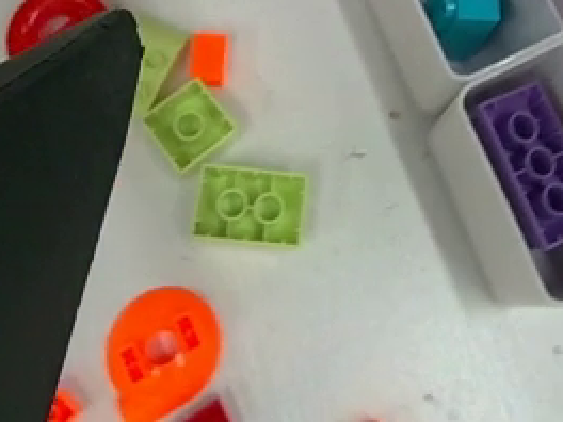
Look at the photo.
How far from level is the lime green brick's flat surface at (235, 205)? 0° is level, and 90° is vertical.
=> 3°
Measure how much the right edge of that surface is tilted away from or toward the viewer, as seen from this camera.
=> 1° away
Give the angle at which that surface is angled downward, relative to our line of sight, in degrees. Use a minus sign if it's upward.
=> -11
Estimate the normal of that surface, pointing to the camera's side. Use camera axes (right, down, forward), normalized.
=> (0.06, -0.18, -0.98)
